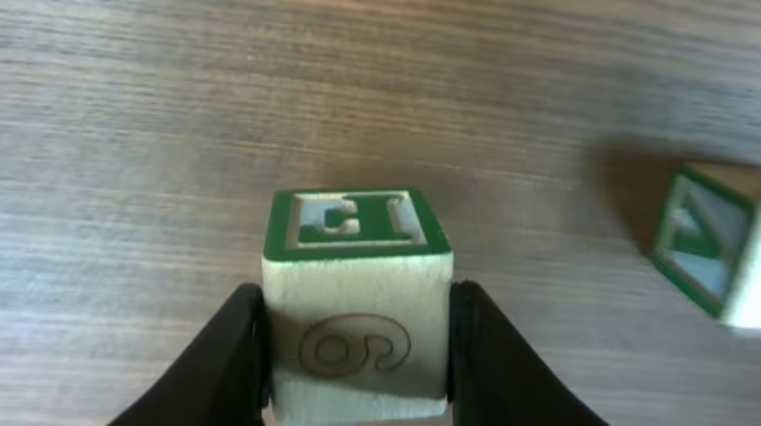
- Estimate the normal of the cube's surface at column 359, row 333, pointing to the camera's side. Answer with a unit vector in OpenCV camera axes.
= (0.10, 0.37, -0.93)
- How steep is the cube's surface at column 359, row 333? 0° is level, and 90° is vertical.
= 2 degrees
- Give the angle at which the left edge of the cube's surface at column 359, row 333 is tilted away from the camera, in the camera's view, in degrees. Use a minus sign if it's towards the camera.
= -4
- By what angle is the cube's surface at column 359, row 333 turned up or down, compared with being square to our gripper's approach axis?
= up by 14 degrees
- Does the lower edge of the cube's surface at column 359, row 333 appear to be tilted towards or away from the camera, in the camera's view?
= away from the camera
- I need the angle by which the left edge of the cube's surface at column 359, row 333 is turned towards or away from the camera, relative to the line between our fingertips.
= towards the camera by 4 degrees
